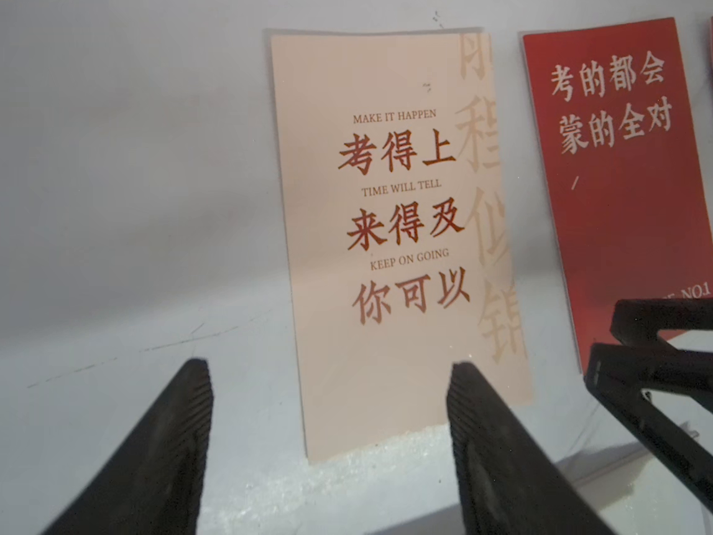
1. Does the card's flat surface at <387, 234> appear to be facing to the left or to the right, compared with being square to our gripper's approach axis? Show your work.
Normal (right, down, forward): (0.31, 0.16, -0.94)
Fingers: (-0.03, -0.66, 0.75)
Result: Right.
